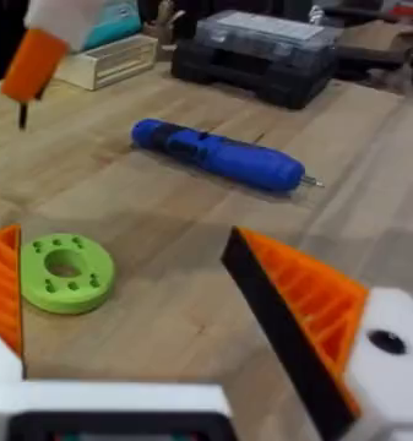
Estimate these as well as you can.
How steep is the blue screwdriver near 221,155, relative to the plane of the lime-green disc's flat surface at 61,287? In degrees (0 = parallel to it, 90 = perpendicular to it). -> 3°.
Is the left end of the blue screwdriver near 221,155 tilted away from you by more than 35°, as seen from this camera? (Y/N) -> N
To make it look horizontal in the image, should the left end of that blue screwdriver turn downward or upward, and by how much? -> Turn it downward by 17°.
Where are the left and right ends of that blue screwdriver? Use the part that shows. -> 133,128 and 322,185
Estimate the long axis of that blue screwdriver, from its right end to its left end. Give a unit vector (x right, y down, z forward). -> (-0.90, -0.38, 0.21)
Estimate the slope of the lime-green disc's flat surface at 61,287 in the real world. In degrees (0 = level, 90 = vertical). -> 1°.
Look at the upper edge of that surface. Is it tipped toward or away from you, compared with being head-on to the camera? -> Away from me.
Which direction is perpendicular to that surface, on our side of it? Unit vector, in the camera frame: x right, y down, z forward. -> (0.26, -0.79, -0.56)
